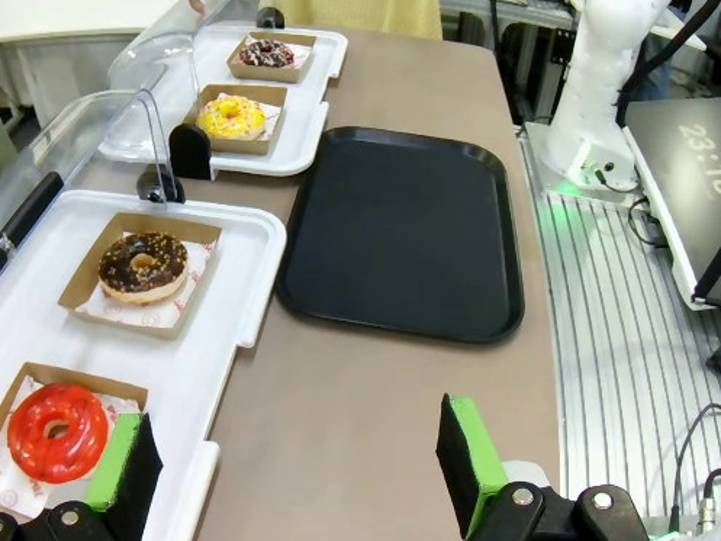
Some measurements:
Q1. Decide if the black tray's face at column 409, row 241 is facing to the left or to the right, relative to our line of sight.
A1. right

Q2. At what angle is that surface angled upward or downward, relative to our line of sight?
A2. up by 46°

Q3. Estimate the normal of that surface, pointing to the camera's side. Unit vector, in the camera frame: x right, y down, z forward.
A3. x=0.09, y=-0.67, z=-0.73

